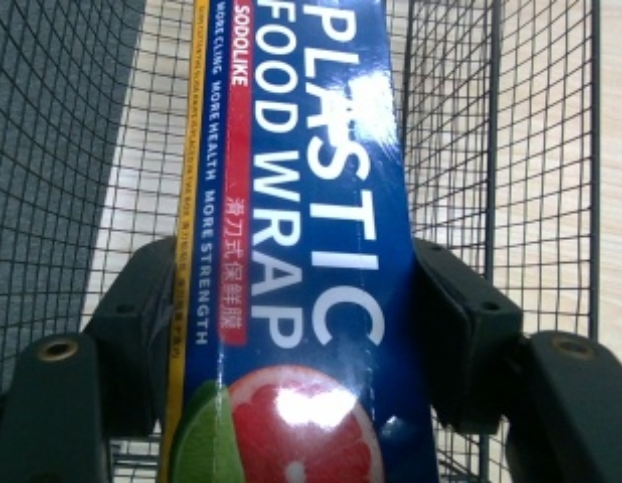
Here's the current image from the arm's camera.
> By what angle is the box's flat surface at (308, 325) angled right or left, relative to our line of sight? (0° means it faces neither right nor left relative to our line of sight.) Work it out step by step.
Normal (right, down, forward): [0.27, -0.37, -0.89]
Result: 16° right
